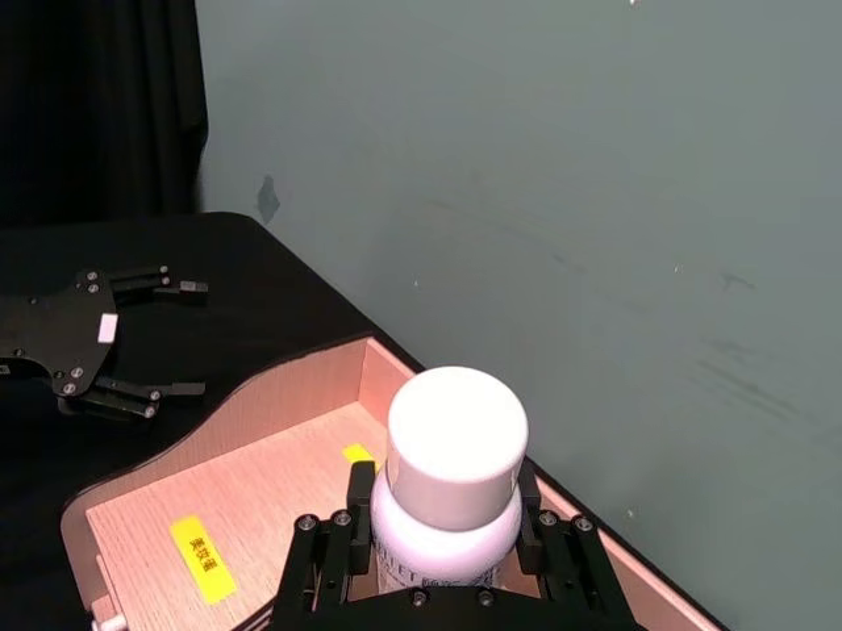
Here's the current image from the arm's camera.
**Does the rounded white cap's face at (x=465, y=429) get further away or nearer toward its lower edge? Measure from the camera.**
nearer

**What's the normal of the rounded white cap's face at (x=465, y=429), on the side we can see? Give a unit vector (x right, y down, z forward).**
x=0.02, y=-0.77, z=-0.64

